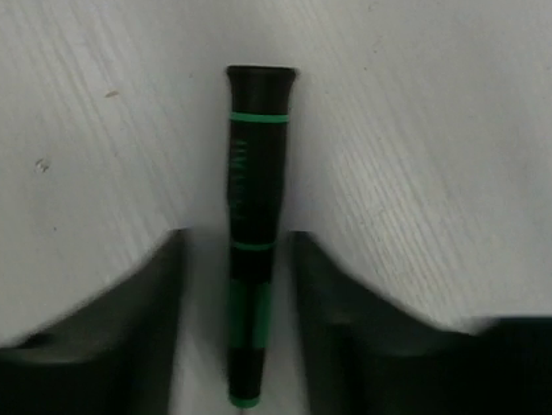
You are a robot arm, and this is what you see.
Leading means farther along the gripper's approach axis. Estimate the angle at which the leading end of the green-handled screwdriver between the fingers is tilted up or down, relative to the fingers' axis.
up by 52 degrees
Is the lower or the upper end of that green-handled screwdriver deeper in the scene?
the lower end
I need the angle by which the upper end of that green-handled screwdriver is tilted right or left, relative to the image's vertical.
right by 3 degrees
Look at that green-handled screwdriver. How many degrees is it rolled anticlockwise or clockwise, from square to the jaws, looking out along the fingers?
clockwise by 4 degrees
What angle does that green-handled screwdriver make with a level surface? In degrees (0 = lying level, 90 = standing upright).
3 degrees
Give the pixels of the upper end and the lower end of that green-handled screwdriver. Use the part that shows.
(261, 66) and (244, 408)
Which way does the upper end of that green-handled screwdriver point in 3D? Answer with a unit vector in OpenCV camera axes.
(0.06, -0.96, -0.27)
